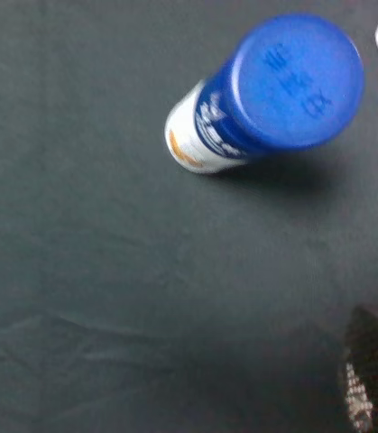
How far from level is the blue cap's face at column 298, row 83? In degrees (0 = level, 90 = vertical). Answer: 1 degree.
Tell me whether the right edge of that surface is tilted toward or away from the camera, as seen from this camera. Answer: Away.
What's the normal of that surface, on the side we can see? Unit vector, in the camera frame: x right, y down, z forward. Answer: (0.19, 0.01, -0.98)
